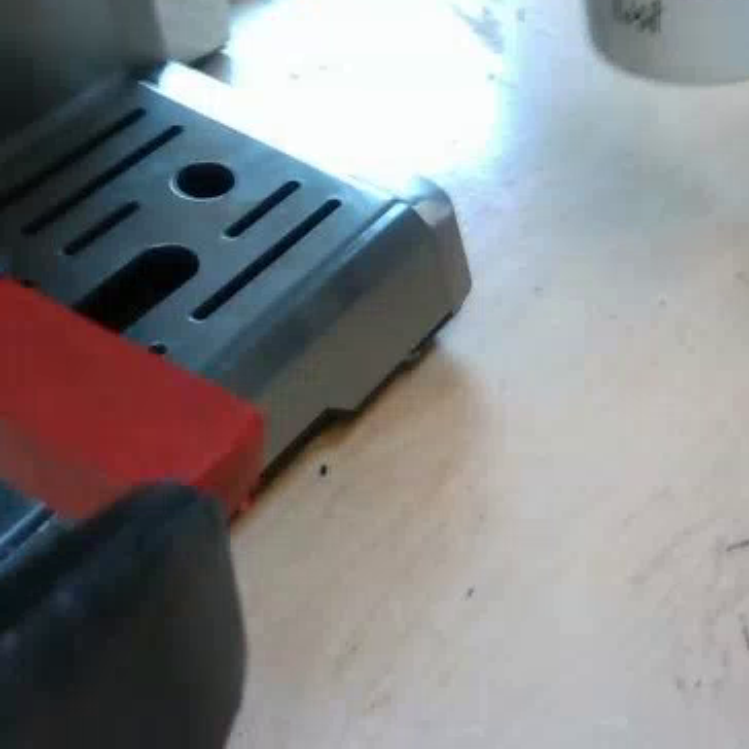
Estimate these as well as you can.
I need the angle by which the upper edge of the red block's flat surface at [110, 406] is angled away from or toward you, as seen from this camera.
40° away
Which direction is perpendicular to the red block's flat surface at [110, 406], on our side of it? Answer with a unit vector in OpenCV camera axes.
(0.00, -0.65, -0.76)
